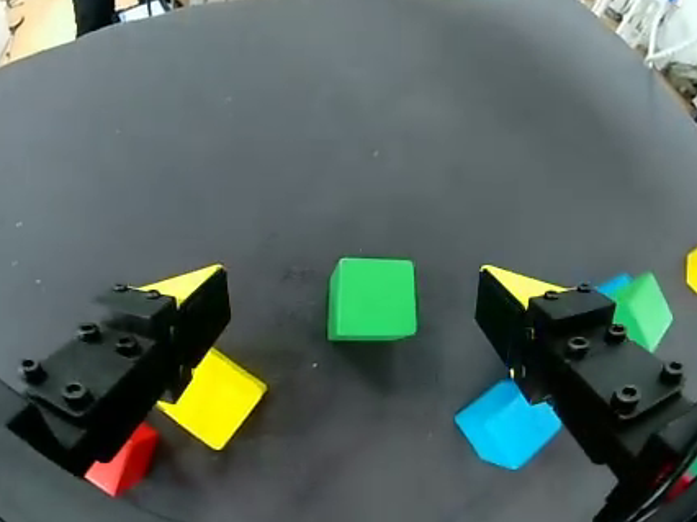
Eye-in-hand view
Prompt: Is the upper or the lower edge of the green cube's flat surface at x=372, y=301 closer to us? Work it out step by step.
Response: Normal (right, down, forward): x=0.17, y=-0.30, z=-0.94
Result: Lower

